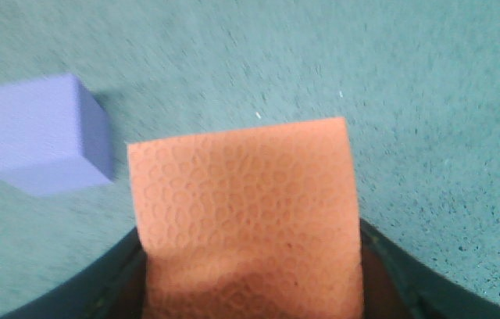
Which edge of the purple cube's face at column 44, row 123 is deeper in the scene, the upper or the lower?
the upper edge
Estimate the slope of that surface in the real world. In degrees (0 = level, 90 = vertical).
2°
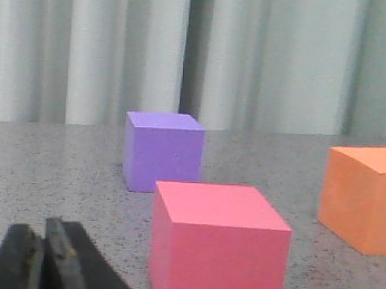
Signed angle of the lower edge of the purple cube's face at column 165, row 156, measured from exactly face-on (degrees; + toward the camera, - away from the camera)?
-19
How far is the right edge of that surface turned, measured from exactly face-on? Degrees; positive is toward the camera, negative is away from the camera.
-12
